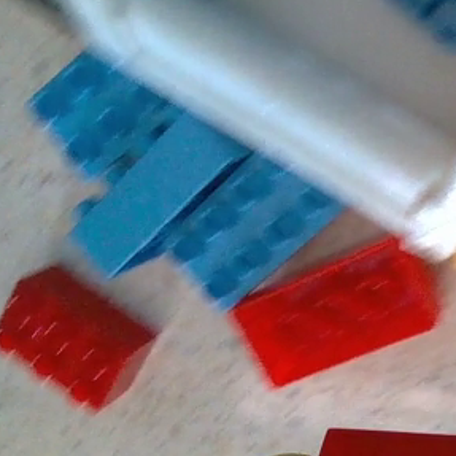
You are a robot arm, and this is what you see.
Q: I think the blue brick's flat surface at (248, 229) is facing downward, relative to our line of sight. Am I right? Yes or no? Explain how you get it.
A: Normal (right, down, forward): x=-0.44, y=0.32, z=-0.84
Result: Yes.
